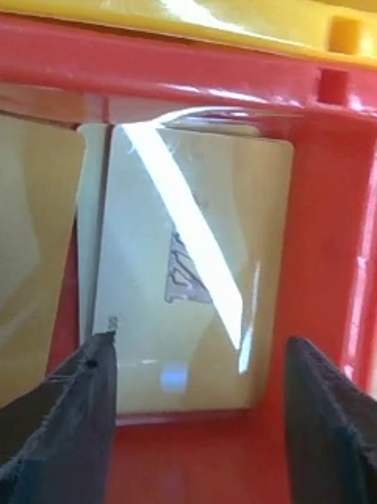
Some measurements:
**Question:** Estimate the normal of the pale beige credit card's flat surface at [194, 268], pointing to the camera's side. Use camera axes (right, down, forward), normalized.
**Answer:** x=0.36, y=0.22, z=-0.91

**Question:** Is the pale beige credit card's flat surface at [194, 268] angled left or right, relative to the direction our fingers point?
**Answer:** Right

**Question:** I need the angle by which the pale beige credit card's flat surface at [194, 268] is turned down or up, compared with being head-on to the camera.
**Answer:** Down by 15 degrees

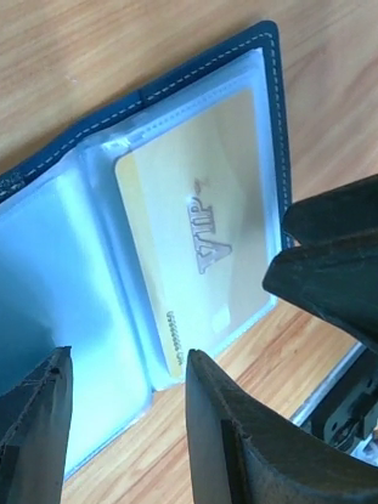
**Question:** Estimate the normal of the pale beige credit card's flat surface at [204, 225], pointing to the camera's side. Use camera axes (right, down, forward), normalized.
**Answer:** x=0.72, y=0.29, z=-0.64

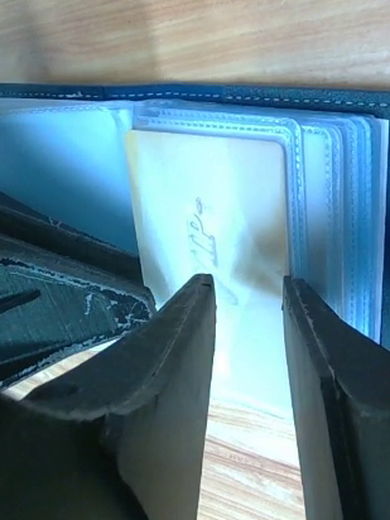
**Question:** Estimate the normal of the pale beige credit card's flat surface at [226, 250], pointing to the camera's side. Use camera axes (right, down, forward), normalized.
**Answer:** x=-0.56, y=0.45, z=-0.70

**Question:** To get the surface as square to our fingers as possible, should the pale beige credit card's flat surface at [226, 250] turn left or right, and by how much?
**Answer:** Turn it right by 30 degrees

